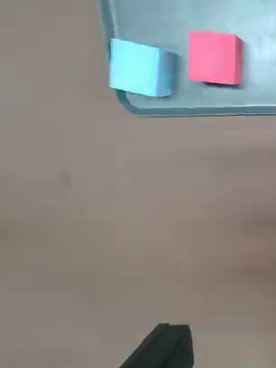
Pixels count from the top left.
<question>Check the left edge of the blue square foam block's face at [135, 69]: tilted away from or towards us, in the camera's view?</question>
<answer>Away</answer>
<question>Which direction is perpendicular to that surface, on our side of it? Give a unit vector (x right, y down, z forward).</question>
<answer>x=-0.43, y=0.25, z=-0.87</answer>
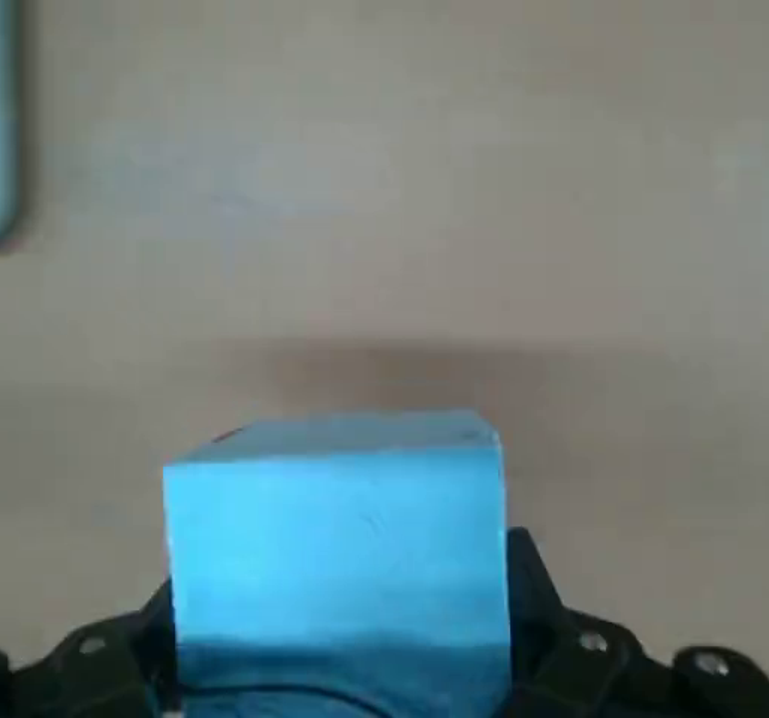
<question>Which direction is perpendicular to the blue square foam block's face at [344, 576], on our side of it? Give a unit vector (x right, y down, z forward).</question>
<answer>x=-0.03, y=0.00, z=-1.00</answer>
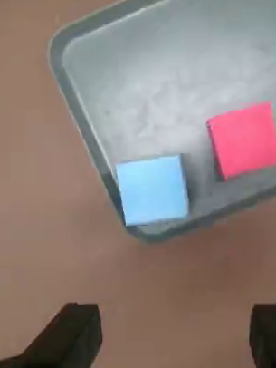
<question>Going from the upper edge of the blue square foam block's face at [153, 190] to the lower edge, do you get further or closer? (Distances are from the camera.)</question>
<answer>Further</answer>
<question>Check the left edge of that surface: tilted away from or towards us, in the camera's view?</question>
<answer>Away</answer>
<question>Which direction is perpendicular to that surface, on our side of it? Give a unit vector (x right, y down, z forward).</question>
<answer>x=-0.20, y=0.12, z=-0.97</answer>
